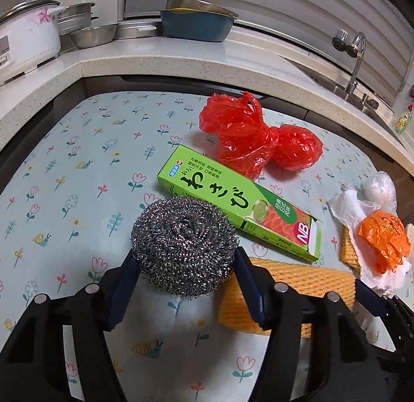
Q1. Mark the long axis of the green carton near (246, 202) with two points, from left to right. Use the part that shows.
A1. (165, 159) and (323, 249)

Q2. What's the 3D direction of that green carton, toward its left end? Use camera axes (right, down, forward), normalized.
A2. [-0.87, -0.49, 0.11]

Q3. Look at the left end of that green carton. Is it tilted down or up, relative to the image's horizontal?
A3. up

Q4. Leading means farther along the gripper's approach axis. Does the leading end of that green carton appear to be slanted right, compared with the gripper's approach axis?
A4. no

